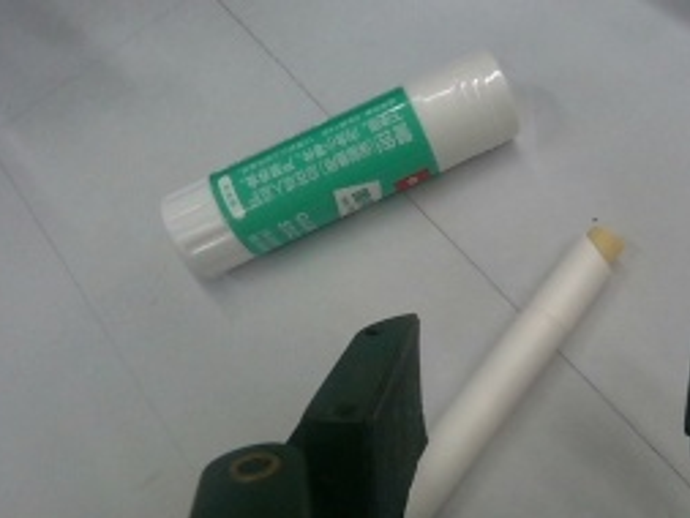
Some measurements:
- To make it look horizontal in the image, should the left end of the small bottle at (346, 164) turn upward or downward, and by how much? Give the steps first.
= Ends: left (176, 245); right (507, 87)
Result: Turn it 26 deg up
